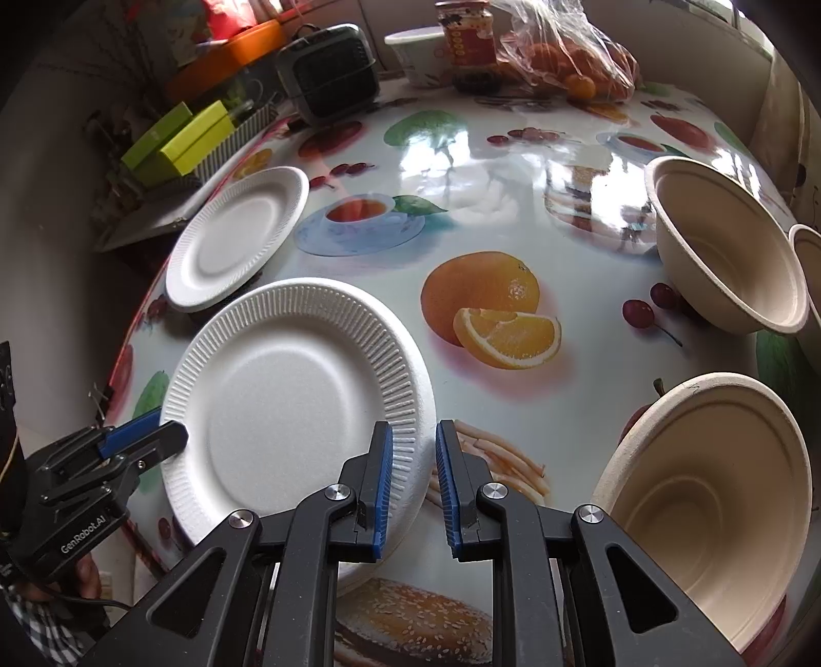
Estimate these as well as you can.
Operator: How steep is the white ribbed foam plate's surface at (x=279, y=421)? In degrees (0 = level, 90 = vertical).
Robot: 4°
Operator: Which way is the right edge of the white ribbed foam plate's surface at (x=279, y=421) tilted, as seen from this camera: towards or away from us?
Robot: Towards us
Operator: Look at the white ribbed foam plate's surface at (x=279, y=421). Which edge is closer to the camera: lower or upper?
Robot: The lower edge
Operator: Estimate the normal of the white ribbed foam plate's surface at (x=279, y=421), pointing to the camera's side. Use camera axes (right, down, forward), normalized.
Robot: (-0.22, -0.40, -0.89)
